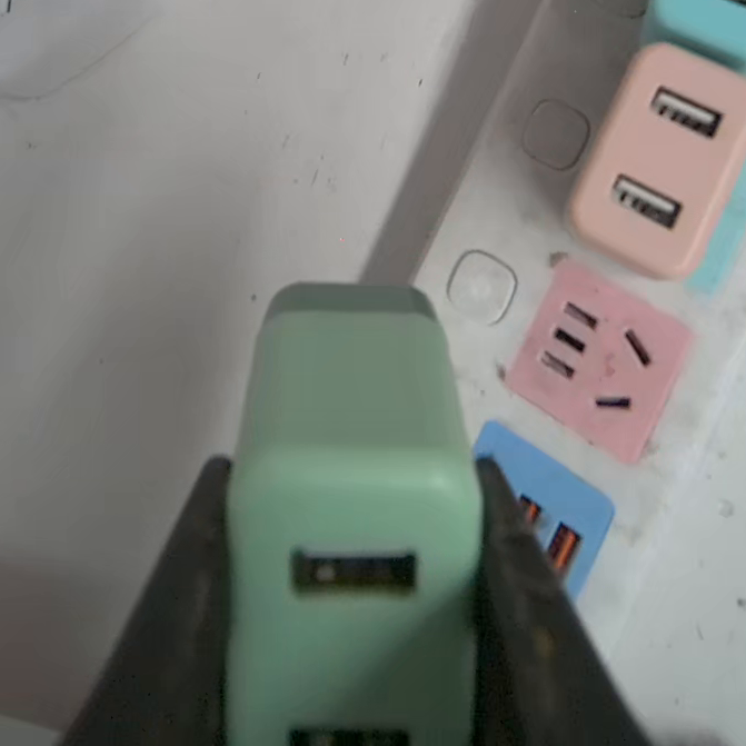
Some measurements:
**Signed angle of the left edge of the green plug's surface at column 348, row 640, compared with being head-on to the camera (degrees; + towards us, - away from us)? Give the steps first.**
Normal (right, down, forward): x=0.03, y=0.44, z=-0.90
Result: 0

